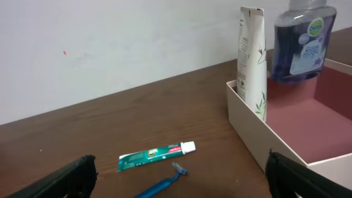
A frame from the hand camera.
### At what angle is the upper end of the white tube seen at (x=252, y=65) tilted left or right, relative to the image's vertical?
left by 3°

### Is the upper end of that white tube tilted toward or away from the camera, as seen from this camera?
toward

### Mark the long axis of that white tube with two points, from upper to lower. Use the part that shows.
(x=249, y=5) and (x=255, y=121)

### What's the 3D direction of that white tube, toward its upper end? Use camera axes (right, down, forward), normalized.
[-0.22, -0.89, -0.40]

